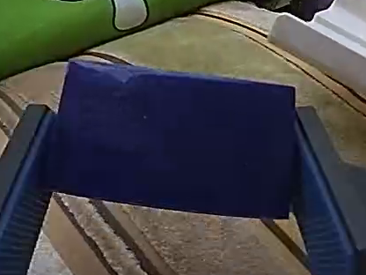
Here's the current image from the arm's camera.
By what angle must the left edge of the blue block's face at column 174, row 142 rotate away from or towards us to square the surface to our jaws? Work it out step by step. Normal (right, down, forward): (0.01, 0.05, -1.00)
Line between the fingertips: (1.00, 0.00, 0.04)
Result: Turn it 2° towards us
